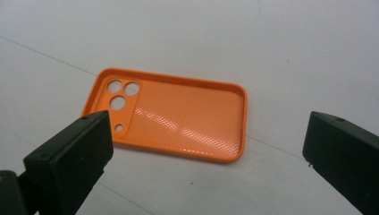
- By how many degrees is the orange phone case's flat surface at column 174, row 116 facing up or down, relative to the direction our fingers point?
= Up by 41°
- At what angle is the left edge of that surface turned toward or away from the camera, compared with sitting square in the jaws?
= Away by 4°
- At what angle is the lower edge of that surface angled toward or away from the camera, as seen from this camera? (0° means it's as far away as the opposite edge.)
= Toward by 21°
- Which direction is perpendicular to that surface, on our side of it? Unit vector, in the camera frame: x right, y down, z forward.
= [-0.06, -0.40, -0.91]
